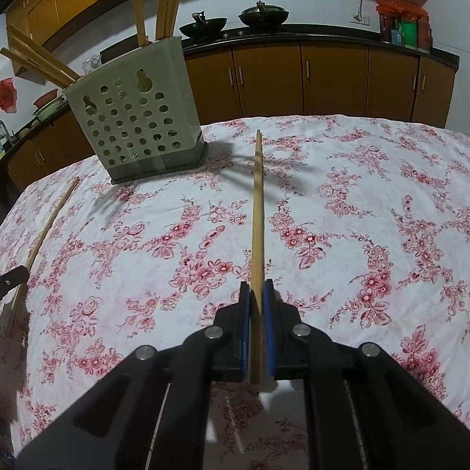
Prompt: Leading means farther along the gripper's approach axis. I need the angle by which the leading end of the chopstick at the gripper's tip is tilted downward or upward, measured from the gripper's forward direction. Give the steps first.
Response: Ends: upper (258, 130); lower (256, 384)
Axis, lower to upper (right, down, forward): x=0.07, y=-0.76, z=0.65
Fingers: x=0.09, y=-0.26, z=0.96
Result: up by 34°

